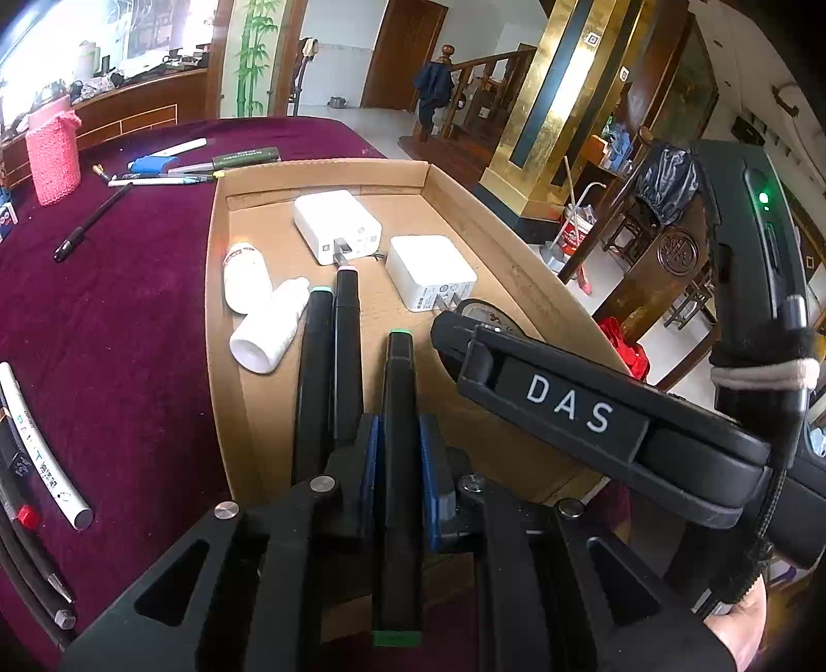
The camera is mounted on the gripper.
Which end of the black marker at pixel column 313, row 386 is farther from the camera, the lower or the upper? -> The upper end
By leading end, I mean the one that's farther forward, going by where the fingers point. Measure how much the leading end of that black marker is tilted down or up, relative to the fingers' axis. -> Up by 38°
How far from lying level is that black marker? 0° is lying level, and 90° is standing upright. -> 0°
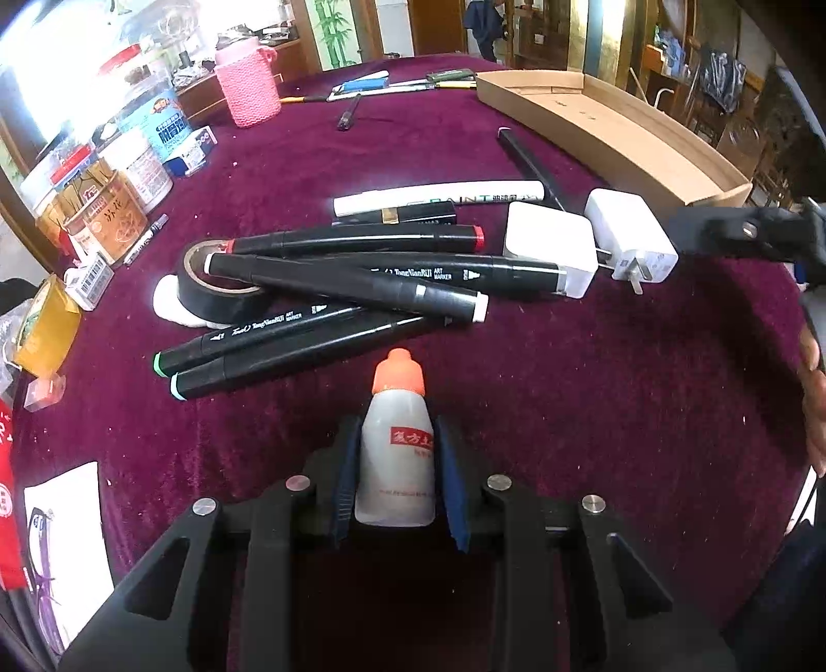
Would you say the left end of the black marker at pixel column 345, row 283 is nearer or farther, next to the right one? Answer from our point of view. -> Farther
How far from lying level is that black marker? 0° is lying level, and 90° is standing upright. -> 5°
